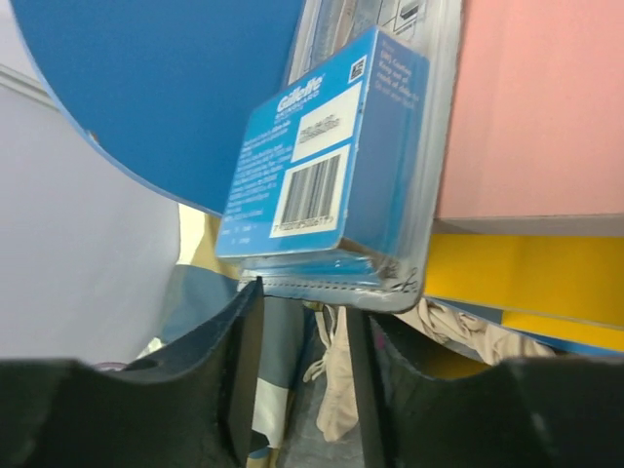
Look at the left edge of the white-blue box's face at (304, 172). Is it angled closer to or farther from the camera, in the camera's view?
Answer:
farther
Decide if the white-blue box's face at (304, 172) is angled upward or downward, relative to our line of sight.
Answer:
up
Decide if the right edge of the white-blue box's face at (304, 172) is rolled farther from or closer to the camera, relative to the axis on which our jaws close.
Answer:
closer
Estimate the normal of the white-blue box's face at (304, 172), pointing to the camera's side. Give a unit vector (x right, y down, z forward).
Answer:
[-0.78, -0.28, -0.56]
